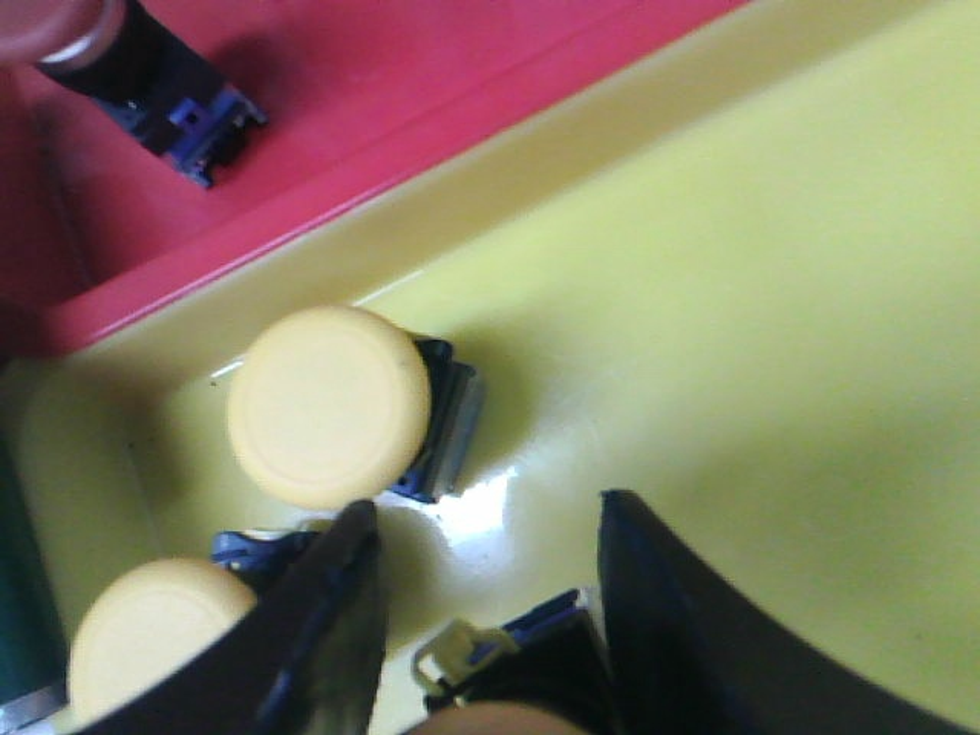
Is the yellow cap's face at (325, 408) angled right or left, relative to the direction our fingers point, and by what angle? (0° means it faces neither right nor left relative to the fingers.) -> 8 degrees left.
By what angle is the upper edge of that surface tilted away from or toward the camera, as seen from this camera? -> 5 degrees away.
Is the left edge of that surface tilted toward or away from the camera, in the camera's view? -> Away.
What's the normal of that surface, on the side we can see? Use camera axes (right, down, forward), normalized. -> (-0.13, -0.14, -0.98)
